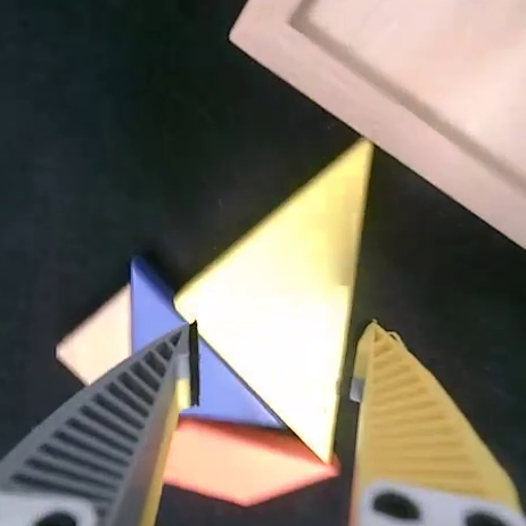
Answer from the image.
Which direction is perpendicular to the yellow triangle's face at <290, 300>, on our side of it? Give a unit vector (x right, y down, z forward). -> x=-0.08, y=0.35, z=-0.93
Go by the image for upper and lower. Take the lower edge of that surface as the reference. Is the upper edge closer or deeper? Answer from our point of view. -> Closer.
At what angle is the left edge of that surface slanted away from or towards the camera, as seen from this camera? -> 2° away from the camera.
